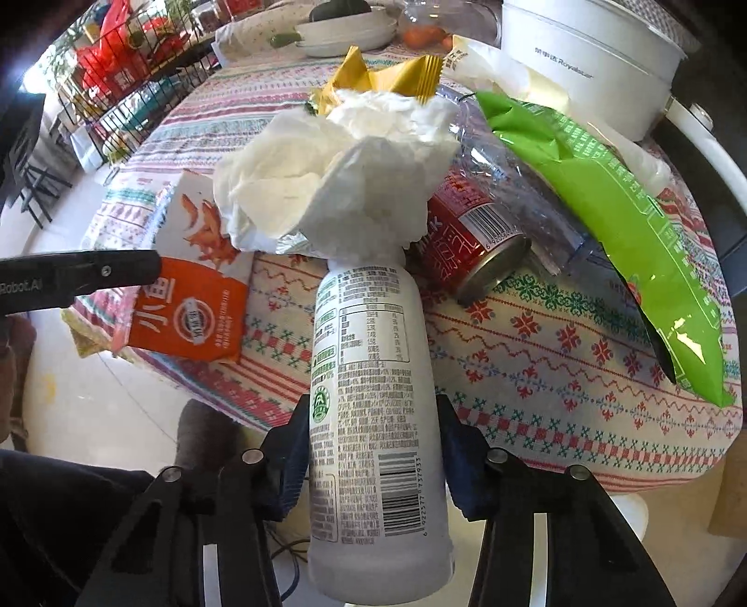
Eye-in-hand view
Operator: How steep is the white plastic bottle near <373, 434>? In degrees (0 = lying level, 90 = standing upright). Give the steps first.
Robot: Ends: upper <364, 259>; lower <384, 605>
Axis, lower to upper (right, down, forward): x=-0.05, y=-0.80, z=0.60
Up: x=-0.10, y=-0.38, z=-0.92
Result: 14°
